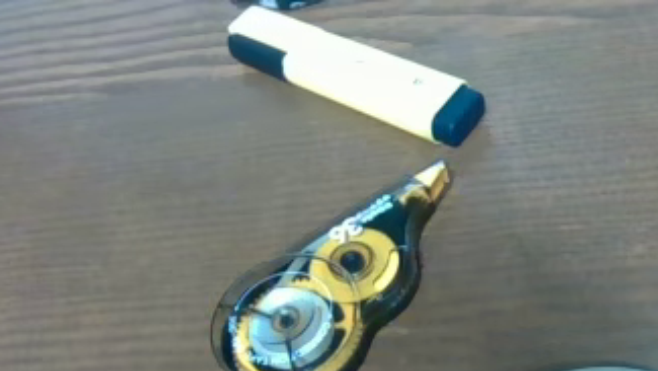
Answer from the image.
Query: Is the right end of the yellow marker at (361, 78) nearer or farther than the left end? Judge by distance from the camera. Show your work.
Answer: Ends: right (479, 123); left (229, 29)
Axis, left to right (right, down, forward): (0.72, 0.31, -0.63)
Result: Nearer.
